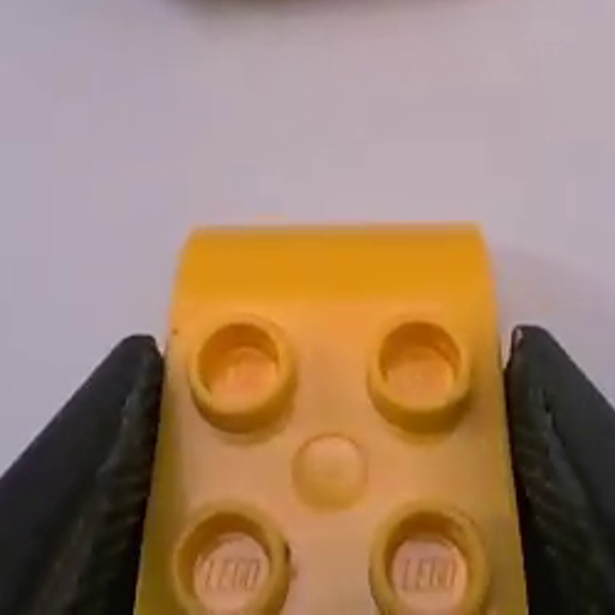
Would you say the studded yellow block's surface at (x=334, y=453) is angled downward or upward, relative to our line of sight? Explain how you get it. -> Normal (right, down, forward): [-0.07, -0.41, -0.91]
Result: up
